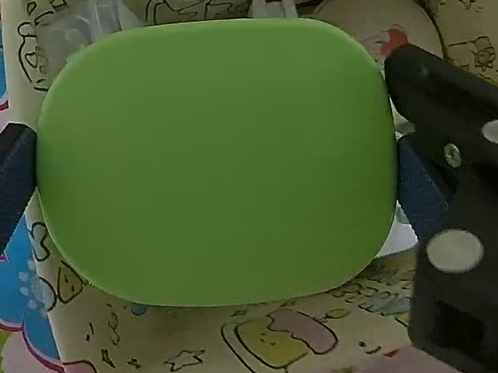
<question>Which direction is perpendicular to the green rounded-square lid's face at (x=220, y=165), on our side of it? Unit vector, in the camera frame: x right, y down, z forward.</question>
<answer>(0.05, 0.13, -0.99)</answer>
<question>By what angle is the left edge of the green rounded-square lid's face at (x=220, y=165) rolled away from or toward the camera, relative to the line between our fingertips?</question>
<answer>away from the camera by 2°</answer>
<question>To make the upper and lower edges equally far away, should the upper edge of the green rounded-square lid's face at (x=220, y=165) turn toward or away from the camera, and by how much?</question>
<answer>turn it away from the camera by 5°</answer>
